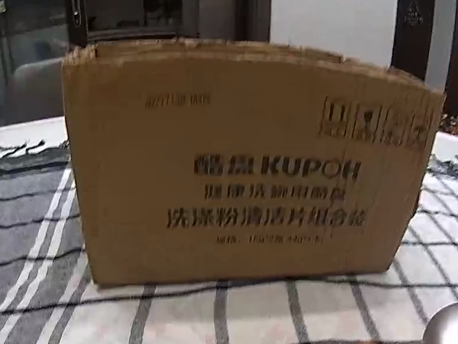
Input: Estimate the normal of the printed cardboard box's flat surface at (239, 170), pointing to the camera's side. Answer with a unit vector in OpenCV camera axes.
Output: [0.18, 0.43, -0.88]
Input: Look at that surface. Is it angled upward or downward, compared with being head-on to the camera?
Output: Downward
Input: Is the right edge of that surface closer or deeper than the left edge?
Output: Deeper
